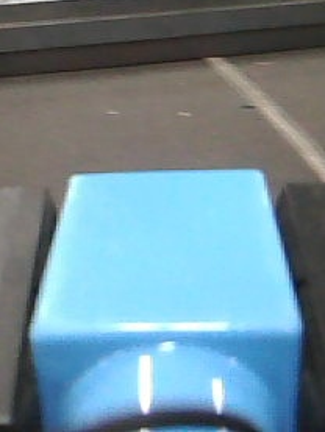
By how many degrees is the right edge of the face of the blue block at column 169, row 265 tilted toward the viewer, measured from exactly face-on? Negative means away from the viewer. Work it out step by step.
Normal (right, down, forward): x=0.03, y=-0.82, z=-0.56
Result: -3
